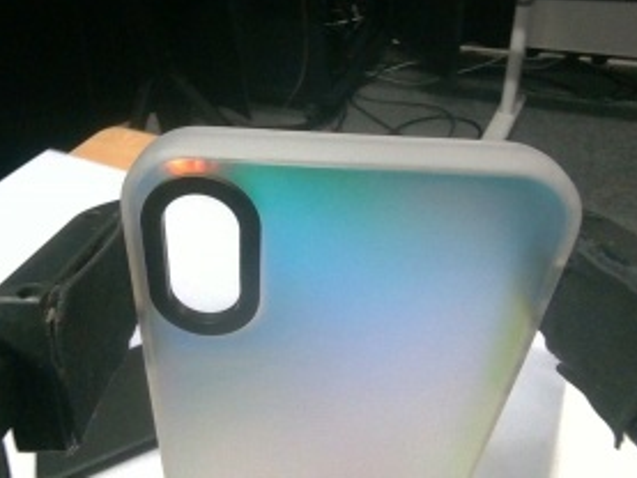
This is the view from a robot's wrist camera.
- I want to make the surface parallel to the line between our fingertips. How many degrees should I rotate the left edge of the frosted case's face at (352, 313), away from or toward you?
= turn it 2° toward me
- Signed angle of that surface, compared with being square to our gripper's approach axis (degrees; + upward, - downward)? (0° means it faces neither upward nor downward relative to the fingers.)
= -11
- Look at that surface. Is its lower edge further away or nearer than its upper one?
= further away
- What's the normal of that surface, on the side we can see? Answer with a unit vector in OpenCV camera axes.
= x=0.03, y=0.55, z=-0.84
